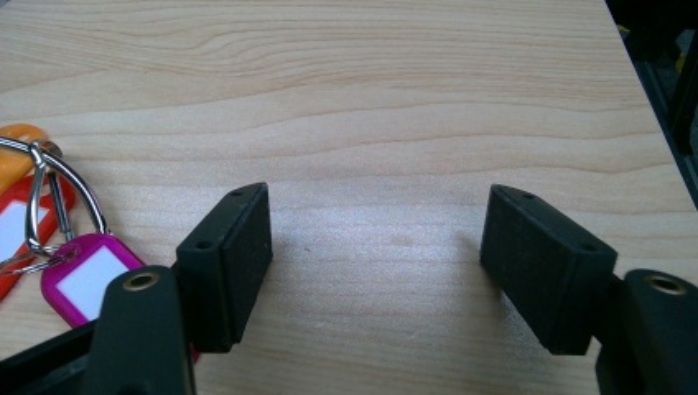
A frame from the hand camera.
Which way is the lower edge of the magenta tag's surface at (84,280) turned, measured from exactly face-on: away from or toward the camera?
Toward
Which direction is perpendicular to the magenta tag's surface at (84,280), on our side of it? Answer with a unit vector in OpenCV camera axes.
[0.09, -0.47, -0.88]
